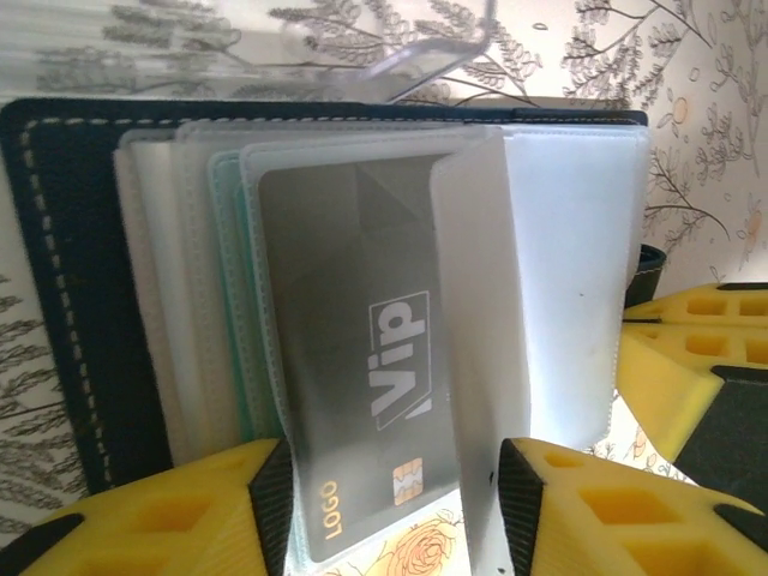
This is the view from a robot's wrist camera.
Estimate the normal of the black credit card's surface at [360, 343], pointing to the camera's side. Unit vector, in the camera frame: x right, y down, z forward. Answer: [0.52, 0.23, -0.82]
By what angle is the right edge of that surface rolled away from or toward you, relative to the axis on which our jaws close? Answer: 32 degrees away from me.
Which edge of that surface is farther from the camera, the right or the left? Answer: The right edge.
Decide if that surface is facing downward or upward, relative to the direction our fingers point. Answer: Upward.
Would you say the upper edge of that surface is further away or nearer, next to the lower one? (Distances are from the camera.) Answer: Nearer.
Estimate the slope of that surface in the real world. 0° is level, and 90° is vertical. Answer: 2 degrees.
